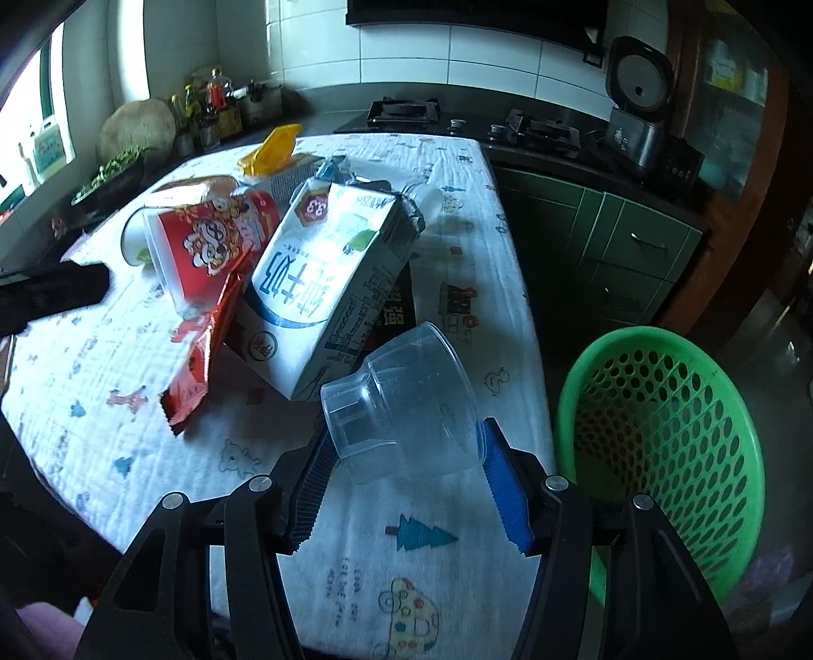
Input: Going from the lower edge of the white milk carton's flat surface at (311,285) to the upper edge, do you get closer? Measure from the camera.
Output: no
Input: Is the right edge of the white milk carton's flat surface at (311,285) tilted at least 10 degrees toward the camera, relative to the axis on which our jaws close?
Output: yes
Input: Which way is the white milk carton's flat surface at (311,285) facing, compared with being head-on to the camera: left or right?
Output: left
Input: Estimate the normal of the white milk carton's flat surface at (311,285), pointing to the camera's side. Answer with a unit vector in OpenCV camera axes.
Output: [-0.34, -0.24, -0.91]
